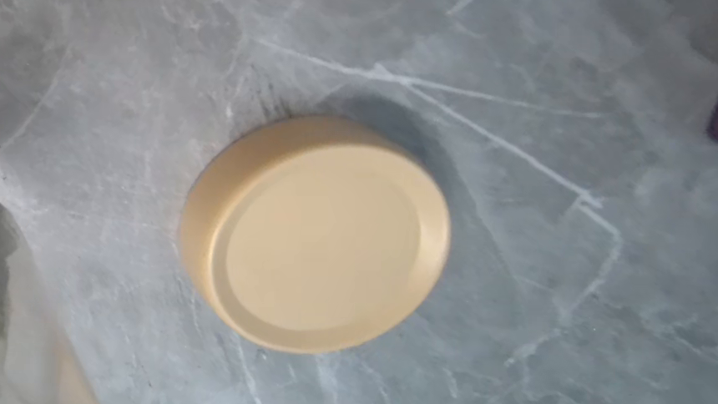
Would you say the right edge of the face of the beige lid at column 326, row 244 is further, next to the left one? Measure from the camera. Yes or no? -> Yes.
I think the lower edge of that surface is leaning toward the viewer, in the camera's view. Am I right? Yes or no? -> No.
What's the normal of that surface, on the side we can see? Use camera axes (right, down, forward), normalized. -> [0.49, 0.42, -0.76]
